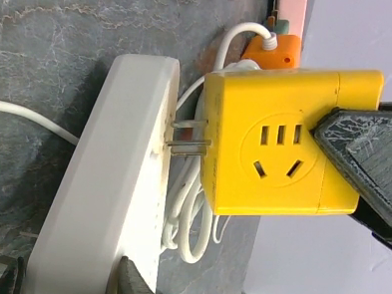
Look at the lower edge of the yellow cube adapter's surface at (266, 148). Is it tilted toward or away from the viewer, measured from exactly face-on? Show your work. Normal (right, down, forward): x=0.06, y=0.19, z=-0.98
Result: Away from the viewer.
